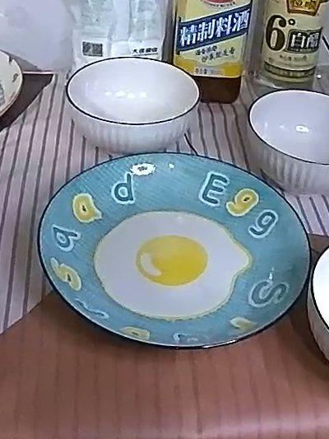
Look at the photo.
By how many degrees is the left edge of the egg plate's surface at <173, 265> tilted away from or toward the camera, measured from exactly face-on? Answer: toward the camera by 7°
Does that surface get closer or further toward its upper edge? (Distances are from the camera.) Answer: further
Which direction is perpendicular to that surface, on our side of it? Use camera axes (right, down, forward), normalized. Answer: x=0.08, y=-0.73, z=-0.68
